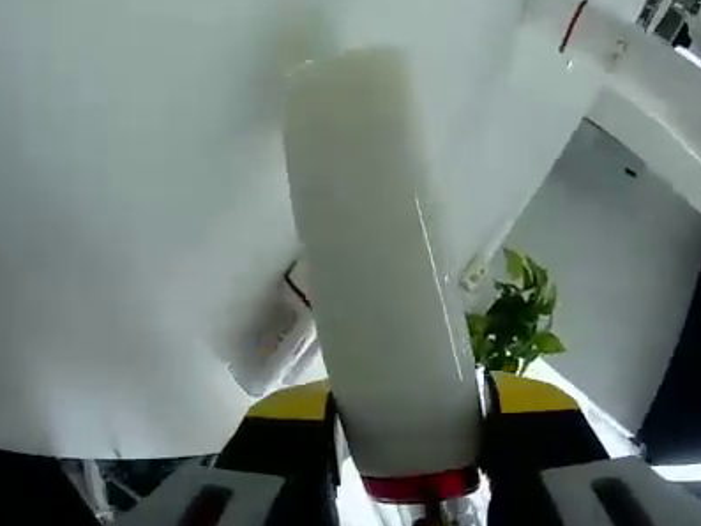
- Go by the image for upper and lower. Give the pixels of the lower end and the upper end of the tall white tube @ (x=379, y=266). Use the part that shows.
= (x=424, y=476) and (x=343, y=53)
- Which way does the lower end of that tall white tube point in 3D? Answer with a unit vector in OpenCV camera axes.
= x=0.18, y=0.98, z=0.01
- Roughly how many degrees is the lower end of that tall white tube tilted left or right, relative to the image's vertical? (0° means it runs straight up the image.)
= 11° right
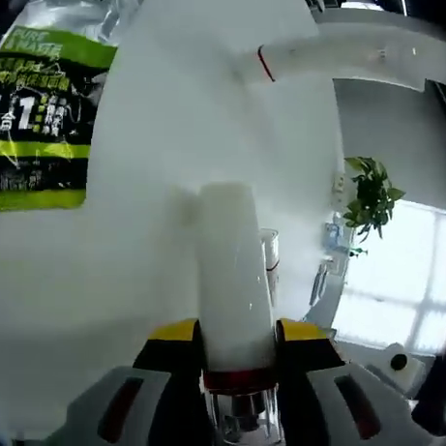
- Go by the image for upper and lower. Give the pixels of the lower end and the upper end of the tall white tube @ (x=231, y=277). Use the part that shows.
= (x=243, y=371) and (x=221, y=183)
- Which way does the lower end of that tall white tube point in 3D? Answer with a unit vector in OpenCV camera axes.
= x=0.08, y=0.82, z=-0.56
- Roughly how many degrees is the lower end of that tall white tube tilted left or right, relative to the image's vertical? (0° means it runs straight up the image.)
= 6° right
